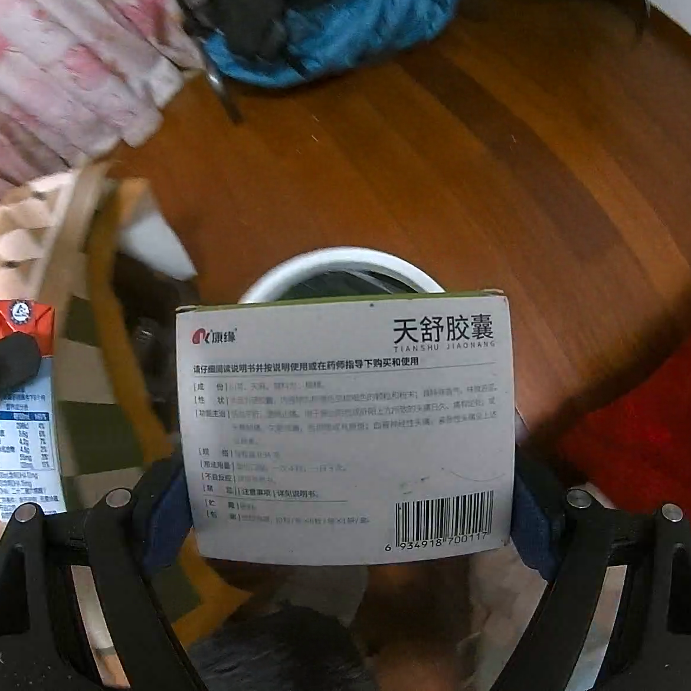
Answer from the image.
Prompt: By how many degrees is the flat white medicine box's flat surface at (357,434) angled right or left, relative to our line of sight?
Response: left by 1°

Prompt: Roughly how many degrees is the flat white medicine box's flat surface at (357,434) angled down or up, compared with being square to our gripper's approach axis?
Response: up by 22°

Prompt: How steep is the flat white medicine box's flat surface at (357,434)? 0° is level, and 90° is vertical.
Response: 11°

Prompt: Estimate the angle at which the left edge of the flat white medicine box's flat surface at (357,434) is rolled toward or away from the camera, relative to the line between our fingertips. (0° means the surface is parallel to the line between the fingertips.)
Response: away by 3°

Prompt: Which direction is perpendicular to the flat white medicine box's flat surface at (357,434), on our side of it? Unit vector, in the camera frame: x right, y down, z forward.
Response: x=-0.05, y=-0.06, z=-1.00

